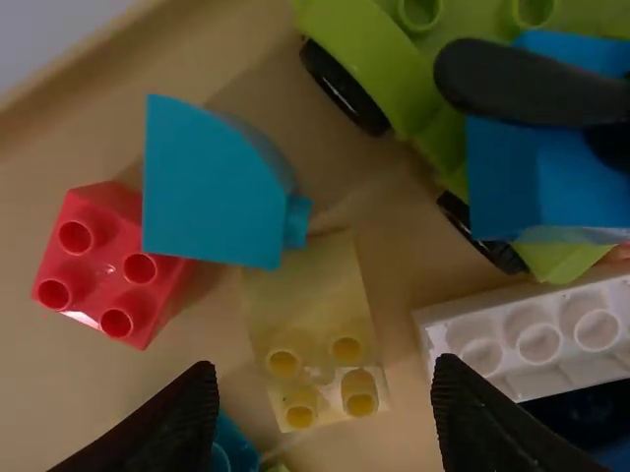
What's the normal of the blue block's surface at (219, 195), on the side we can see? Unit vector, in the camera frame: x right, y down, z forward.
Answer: x=0.01, y=0.21, z=-0.98
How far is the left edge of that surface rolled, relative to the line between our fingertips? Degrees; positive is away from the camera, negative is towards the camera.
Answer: -2
